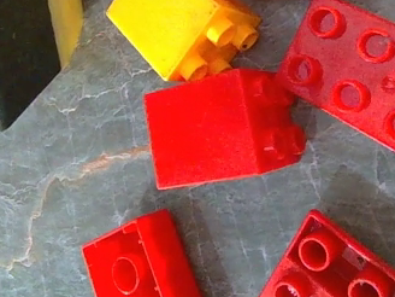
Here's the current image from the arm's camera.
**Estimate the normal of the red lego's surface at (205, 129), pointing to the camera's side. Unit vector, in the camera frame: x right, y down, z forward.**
[-0.54, 0.09, -0.84]

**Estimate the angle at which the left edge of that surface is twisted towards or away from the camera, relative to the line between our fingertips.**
Away by 34 degrees.

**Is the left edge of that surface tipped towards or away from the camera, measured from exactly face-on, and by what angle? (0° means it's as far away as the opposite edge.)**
Away by 32 degrees.

